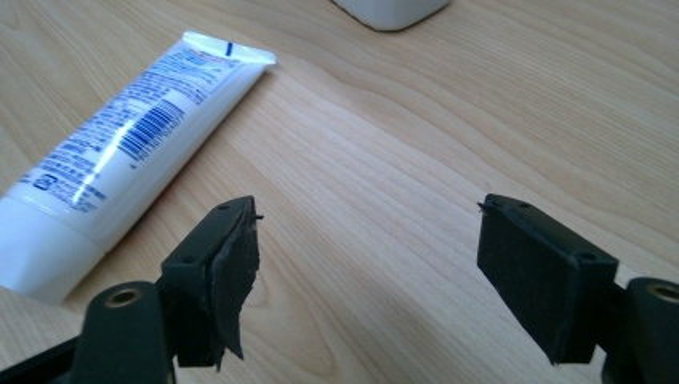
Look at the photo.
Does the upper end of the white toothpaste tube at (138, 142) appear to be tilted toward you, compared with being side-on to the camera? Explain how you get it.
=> Ends: upper (246, 26); lower (3, 286)
Axis, lower to upper (right, down, forward): x=0.32, y=-0.77, z=0.56
Result: No
